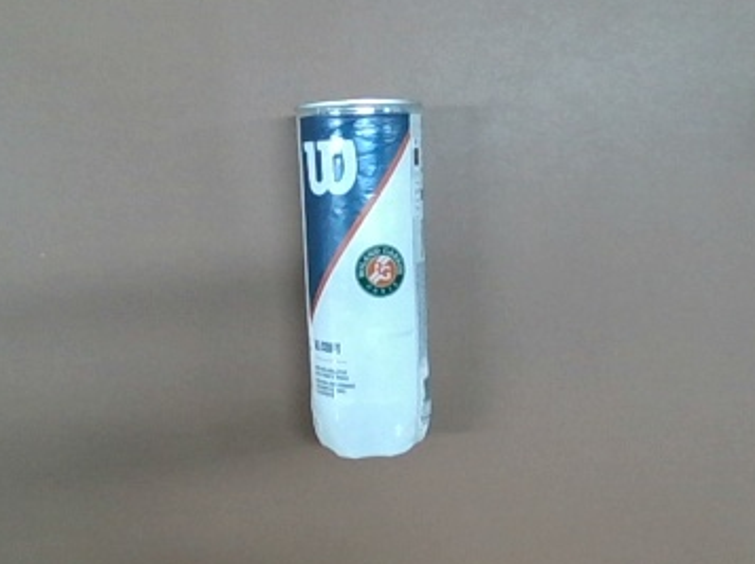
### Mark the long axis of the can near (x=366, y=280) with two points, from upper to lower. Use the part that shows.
(x=356, y=101) and (x=376, y=456)

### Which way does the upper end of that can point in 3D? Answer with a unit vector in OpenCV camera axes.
(-0.05, -0.99, -0.16)

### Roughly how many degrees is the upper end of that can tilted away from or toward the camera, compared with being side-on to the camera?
toward by 9°

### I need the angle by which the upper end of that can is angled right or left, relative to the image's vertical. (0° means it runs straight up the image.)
left by 3°

